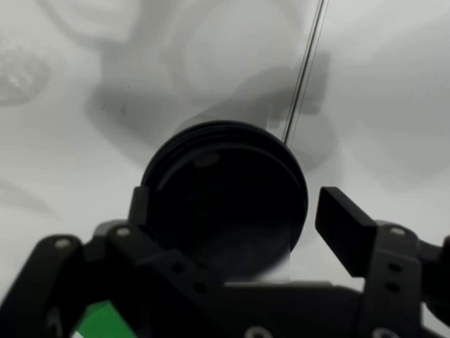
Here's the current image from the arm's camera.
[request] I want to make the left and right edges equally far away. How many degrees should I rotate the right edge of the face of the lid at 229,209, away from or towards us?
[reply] turn it 15 degrees towards us
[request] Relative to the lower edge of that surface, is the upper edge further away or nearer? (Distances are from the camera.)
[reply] nearer
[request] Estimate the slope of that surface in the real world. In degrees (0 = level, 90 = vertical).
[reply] 7 degrees
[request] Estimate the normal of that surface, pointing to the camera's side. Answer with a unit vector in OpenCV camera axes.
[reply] x=0.23, y=0.25, z=-0.94
